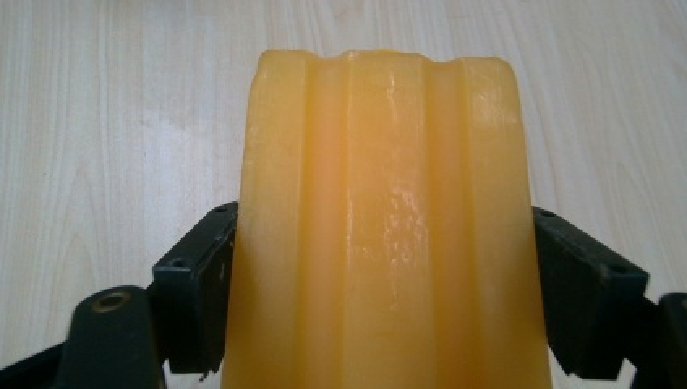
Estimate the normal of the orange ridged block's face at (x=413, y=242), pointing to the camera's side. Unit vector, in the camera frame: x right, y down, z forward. x=0.07, y=-0.21, z=-0.97
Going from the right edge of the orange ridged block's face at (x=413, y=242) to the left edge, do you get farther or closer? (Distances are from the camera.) closer
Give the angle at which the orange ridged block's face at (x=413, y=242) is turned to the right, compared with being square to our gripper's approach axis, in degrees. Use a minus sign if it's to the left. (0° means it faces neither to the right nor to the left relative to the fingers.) 4
